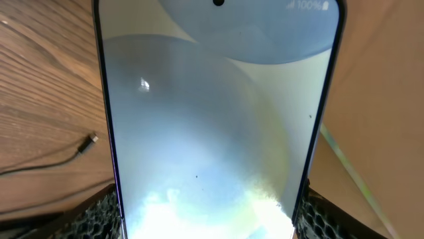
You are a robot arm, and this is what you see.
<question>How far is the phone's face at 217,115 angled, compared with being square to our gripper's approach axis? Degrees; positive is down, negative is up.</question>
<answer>-7</answer>
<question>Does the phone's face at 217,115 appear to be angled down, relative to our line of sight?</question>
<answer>yes</answer>
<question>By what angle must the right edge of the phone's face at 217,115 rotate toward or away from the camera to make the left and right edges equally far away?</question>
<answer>turn it 1° away from the camera</answer>
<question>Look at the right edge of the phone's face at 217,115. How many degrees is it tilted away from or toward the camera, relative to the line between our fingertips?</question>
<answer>2° toward the camera</answer>
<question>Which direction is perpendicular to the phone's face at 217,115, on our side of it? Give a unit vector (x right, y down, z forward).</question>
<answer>(-0.04, 0.32, -0.95)</answer>
